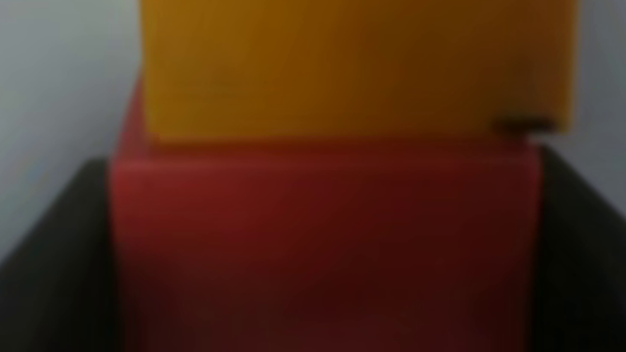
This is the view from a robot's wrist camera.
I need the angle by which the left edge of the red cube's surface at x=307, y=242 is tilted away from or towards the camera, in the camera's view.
3 degrees towards
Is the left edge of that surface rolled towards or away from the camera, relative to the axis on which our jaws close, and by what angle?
1 degree away
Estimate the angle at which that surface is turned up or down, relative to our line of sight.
36 degrees down
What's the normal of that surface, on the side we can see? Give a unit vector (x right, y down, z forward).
x=0.04, y=0.54, z=-0.84
